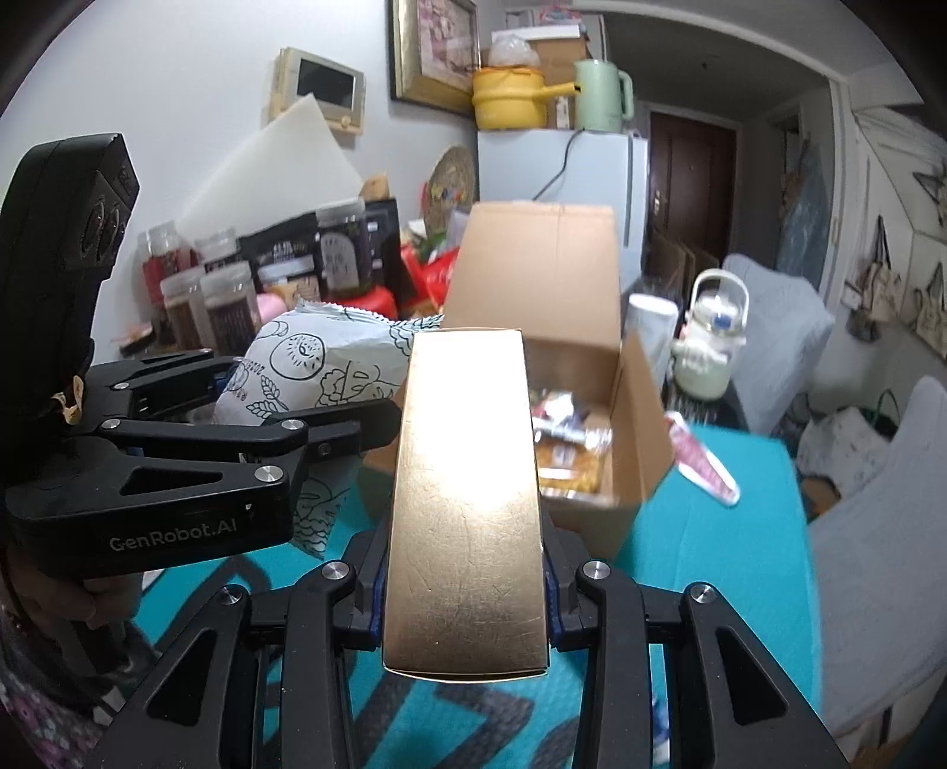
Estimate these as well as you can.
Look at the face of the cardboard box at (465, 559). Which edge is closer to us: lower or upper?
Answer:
The lower edge.
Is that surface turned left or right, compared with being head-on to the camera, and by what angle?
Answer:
1° left.
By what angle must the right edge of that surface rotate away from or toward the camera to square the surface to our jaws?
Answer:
Turn it 1° away from the camera.
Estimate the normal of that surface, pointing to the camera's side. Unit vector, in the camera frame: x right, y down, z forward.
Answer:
(0.00, -0.65, -0.76)
